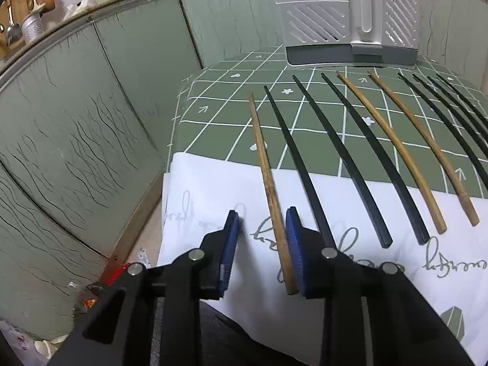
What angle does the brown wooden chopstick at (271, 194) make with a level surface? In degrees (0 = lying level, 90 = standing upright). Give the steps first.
Ends: upper (248, 94); lower (292, 294)
Axis, lower to upper (right, down, forward): (-0.08, -0.75, 0.66)
Up: (-0.25, -0.60, -0.76)
Result: 2°
